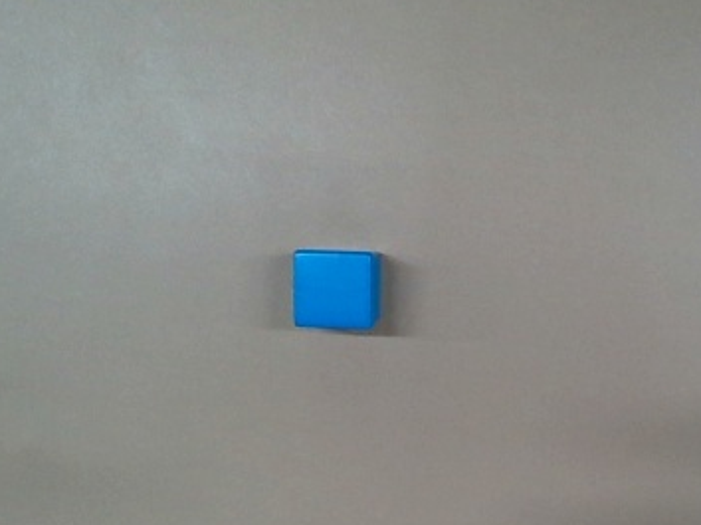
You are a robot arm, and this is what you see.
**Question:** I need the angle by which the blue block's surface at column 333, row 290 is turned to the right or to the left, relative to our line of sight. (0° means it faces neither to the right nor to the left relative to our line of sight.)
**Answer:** 7 degrees left.

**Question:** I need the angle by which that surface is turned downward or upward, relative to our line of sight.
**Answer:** 4 degrees down.

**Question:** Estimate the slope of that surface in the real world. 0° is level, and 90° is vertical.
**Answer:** 3 degrees.

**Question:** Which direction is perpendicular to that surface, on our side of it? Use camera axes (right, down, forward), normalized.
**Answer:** [-0.10, 0.03, -0.99]

